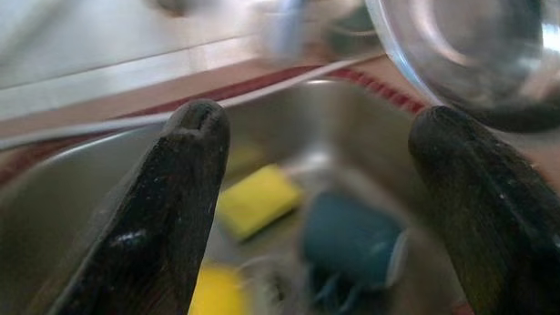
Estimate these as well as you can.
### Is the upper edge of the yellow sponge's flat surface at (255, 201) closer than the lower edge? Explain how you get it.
Normal (right, down, forward): [-0.01, -0.61, -0.79]
Result: No.

